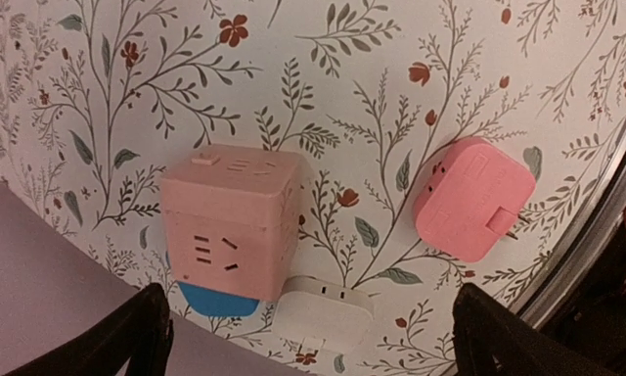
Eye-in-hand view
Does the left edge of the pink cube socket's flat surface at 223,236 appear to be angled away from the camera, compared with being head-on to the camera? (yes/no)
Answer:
Yes.
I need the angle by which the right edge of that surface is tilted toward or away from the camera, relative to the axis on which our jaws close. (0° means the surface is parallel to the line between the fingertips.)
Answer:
Toward by 8 degrees.
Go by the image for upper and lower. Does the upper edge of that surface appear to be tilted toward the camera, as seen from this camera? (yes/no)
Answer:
Yes.
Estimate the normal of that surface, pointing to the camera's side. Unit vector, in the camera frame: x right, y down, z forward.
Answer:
[-0.14, 0.39, -0.91]
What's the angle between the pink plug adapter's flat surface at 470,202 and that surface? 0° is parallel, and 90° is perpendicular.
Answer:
1 degree.
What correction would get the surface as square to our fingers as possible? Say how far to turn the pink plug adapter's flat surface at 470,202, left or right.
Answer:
Turn it right by 9 degrees.
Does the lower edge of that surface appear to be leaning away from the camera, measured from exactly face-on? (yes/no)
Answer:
Yes.
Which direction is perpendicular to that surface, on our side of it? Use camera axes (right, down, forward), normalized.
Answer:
[-0.15, 0.38, -0.91]
